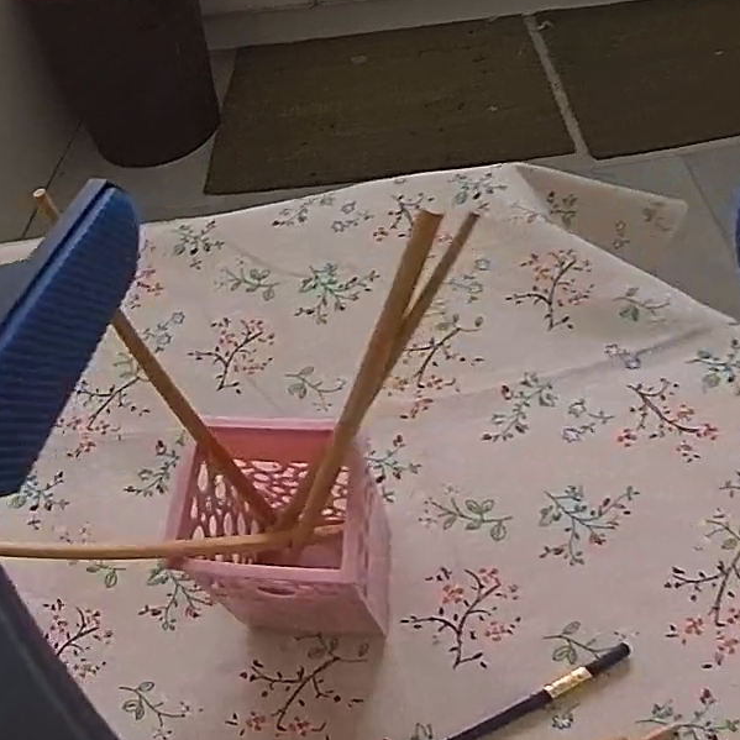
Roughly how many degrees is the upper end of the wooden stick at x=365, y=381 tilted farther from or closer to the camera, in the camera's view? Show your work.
Ends: upper x=434, y=212; lower x=293, y=546
Axis, lower to upper (right, down, forward): [0.33, -0.81, -0.49]
Result: closer by 33 degrees
